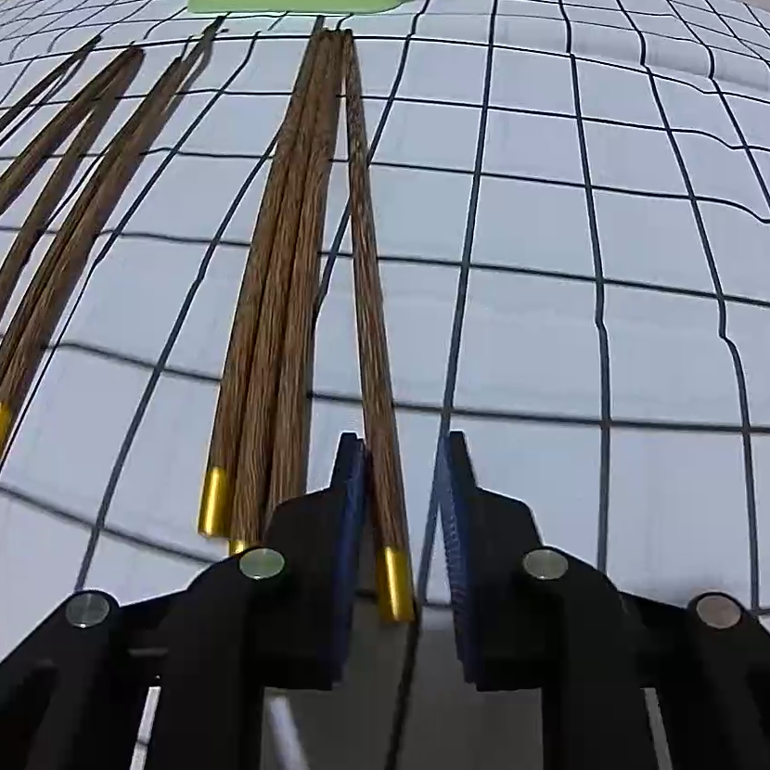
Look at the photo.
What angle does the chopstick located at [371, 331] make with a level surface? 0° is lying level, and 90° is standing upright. 0 degrees.
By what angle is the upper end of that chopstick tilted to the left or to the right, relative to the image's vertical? To the left by 5 degrees.
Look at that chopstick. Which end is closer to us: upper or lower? The lower end.
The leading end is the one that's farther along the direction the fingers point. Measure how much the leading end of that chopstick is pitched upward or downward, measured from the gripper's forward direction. Upward by 38 degrees.
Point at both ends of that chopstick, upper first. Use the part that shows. [349, 38] and [399, 622]
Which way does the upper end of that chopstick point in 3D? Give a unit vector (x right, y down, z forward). (-0.08, -0.86, 0.50)
